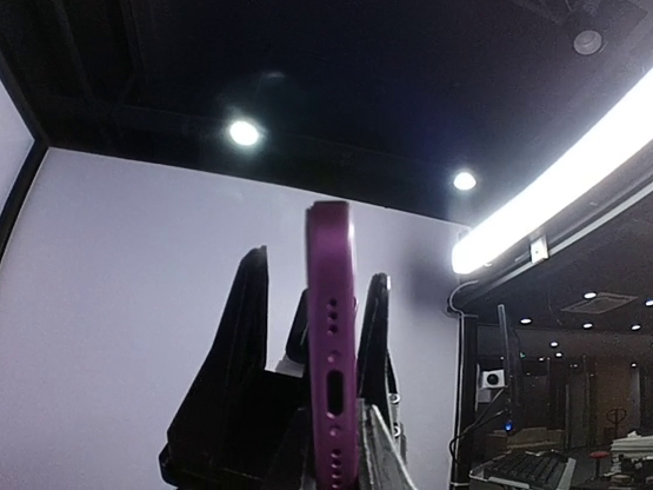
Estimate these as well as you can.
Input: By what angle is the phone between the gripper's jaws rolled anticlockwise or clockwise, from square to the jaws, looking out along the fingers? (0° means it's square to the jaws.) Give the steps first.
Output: Ends: upper (329, 201); lower (336, 489)
Axis, lower to upper (right, down, forward): (-0.03, -1.00, 0.07)
Fingers: (0.01, -0.48, 0.88)
Result: anticlockwise by 1°
